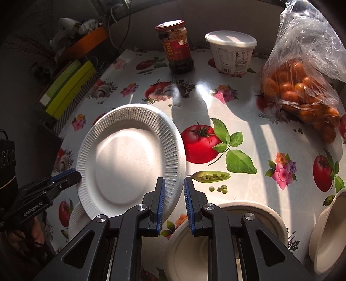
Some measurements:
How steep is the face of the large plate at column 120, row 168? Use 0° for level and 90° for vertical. 7 degrees
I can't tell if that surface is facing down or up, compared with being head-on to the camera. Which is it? up
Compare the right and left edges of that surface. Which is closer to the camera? right
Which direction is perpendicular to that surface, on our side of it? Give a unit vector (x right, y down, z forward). (-0.28, -0.37, -0.88)
